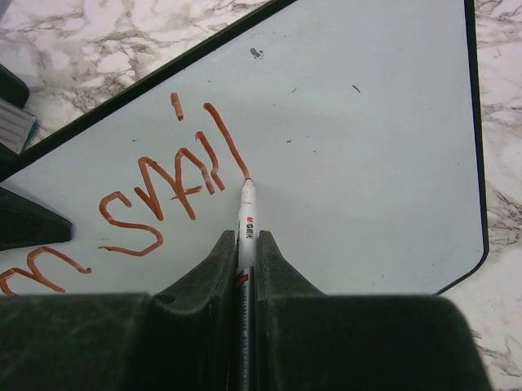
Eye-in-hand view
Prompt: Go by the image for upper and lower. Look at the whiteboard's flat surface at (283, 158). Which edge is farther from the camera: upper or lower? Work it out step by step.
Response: Normal (right, down, forward): x=0.25, y=0.48, z=-0.84
Result: lower

